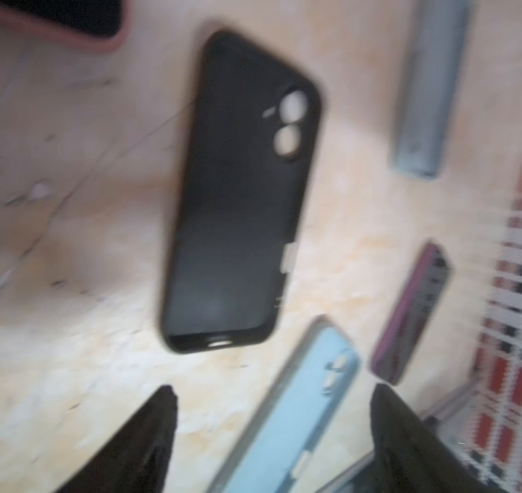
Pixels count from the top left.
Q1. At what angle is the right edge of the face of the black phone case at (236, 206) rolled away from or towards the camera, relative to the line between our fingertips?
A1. away from the camera by 36 degrees

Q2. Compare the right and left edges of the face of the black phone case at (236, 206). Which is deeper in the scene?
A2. the right edge

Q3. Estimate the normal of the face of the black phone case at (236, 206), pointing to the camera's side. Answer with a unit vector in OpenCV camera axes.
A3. (0.57, 0.21, -0.80)

